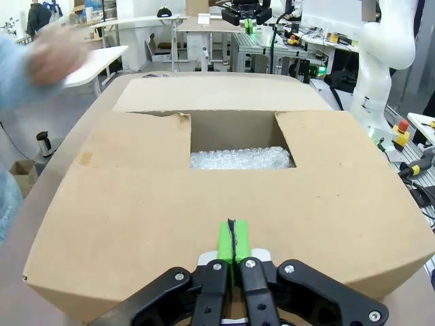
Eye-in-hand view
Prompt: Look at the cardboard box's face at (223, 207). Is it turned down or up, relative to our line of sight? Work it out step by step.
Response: Normal (right, down, forward): (0.07, -0.78, -0.62)
Result: Up

